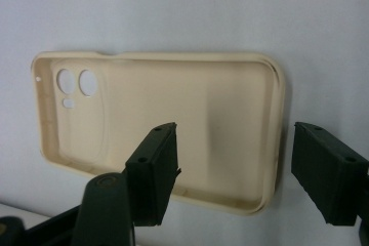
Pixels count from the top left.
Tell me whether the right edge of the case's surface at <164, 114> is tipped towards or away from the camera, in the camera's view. Towards the camera
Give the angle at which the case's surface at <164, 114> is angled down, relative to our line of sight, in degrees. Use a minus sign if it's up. 10
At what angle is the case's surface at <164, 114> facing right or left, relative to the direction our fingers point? Left by 21 degrees
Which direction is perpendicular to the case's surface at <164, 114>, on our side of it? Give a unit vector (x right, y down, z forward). x=-0.48, y=0.18, z=-0.86
